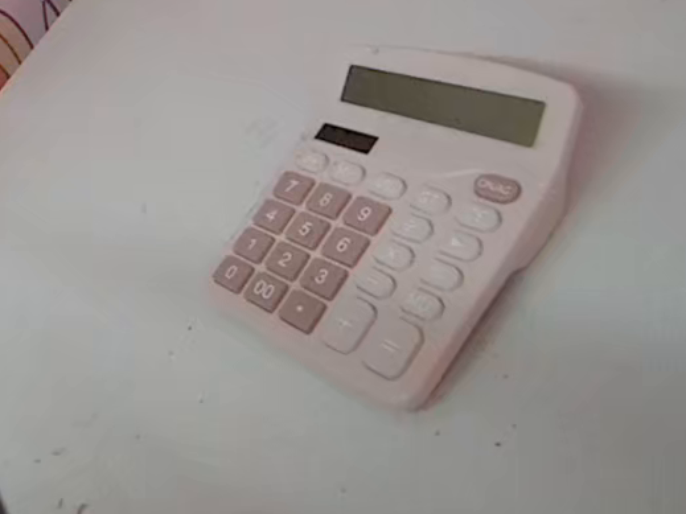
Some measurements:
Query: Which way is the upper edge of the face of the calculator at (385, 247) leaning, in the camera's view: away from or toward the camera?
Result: Away.
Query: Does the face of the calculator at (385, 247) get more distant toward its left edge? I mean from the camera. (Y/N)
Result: Y
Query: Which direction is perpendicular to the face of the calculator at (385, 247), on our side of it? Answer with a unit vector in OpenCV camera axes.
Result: [-0.43, -0.53, -0.73]
